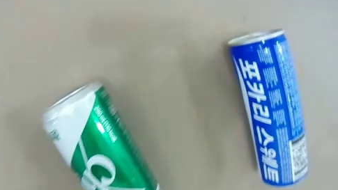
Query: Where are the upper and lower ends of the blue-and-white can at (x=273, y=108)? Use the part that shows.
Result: (x=251, y=33) and (x=286, y=186)
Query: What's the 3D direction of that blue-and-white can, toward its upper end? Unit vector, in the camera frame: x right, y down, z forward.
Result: [-0.36, -0.92, -0.17]
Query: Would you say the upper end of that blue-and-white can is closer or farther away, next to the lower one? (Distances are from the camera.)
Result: closer
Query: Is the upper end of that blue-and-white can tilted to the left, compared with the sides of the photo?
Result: yes
